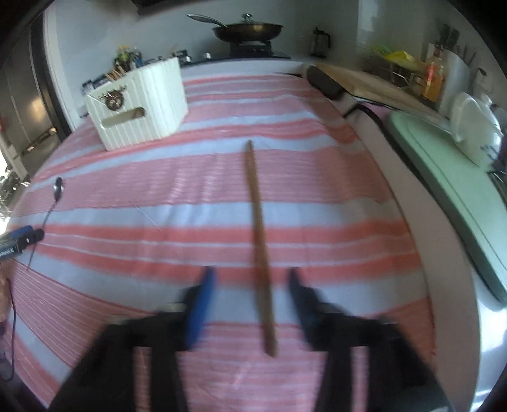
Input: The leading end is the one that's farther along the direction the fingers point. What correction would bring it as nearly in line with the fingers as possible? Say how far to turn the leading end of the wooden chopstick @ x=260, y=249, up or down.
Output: turn it down by 39 degrees
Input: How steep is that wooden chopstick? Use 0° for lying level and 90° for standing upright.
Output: 0 degrees
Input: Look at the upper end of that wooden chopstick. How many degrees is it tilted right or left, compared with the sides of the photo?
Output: left by 6 degrees
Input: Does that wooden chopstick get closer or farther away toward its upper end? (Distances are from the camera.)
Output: farther away
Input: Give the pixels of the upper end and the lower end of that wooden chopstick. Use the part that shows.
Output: x=248, y=140 and x=271, y=357
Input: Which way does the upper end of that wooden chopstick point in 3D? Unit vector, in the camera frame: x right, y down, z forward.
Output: (-0.07, -0.76, 0.64)
